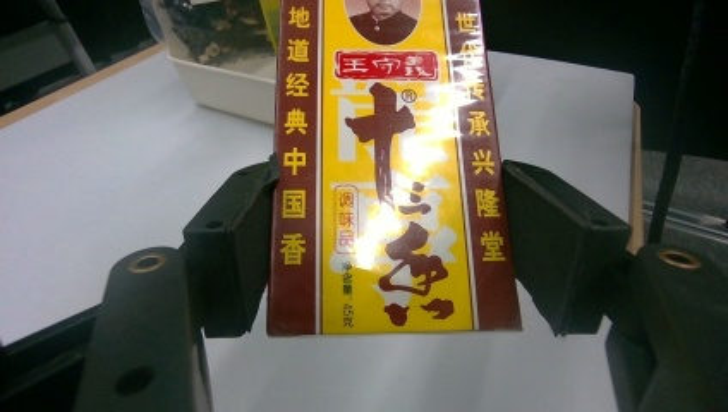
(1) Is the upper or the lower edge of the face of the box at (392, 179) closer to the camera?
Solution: the lower edge
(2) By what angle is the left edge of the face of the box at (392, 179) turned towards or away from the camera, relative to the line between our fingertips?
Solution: towards the camera by 4 degrees
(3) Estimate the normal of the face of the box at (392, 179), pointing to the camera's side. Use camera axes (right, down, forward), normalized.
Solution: x=0.07, y=-0.26, z=-0.96
